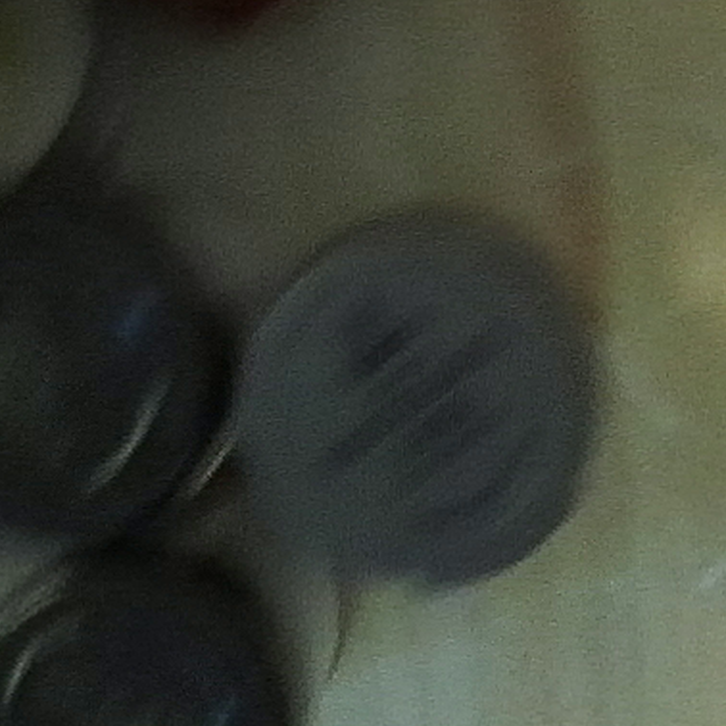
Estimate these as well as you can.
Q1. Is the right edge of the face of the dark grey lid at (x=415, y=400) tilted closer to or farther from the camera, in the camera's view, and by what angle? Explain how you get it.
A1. Normal (right, down, forward): x=-0.07, y=0.08, z=-0.99
Result: Closer by 3 degrees.

